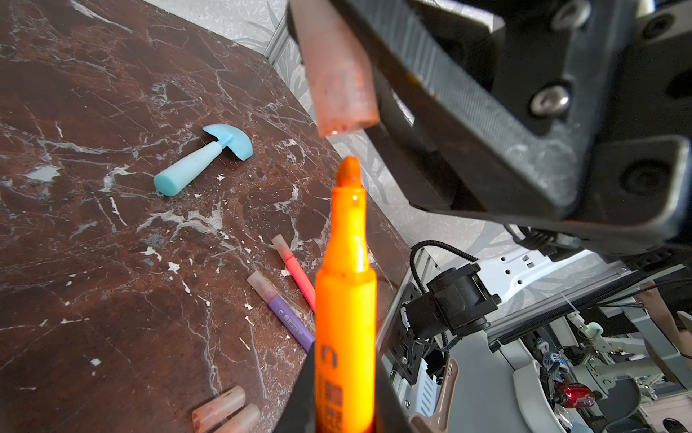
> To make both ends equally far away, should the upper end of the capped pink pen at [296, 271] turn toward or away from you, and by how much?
Turn it toward me by 8°
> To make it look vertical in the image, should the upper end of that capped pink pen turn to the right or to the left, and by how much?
Turn it right by 31°
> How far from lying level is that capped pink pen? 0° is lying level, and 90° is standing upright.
0°
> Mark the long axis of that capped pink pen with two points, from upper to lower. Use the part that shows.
[275, 236] and [318, 308]
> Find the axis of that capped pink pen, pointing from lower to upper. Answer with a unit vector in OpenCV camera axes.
[-0.58, -0.80, 0.19]
